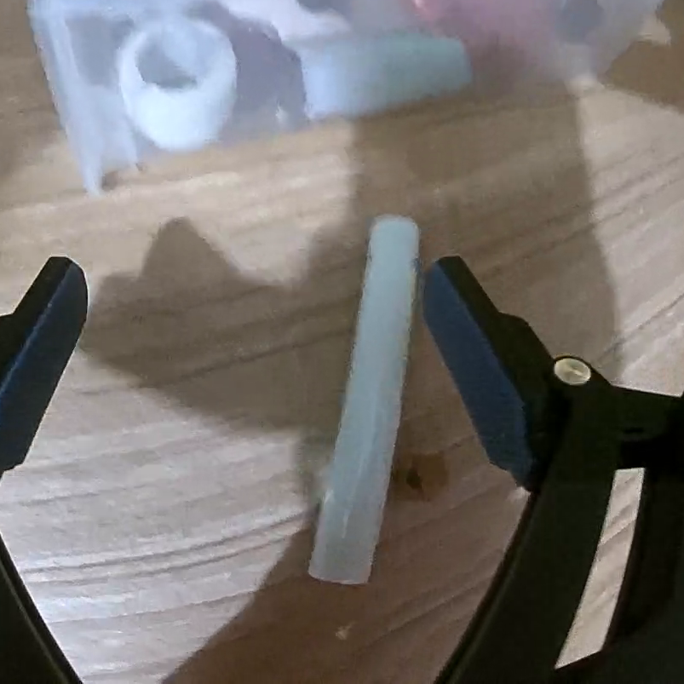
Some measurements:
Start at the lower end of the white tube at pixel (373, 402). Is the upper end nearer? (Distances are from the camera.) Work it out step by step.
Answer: Ends: upper (398, 216); lower (334, 582)
Axis, lower to upper (right, down, forward): x=0.15, y=-0.95, z=0.25
Result: no
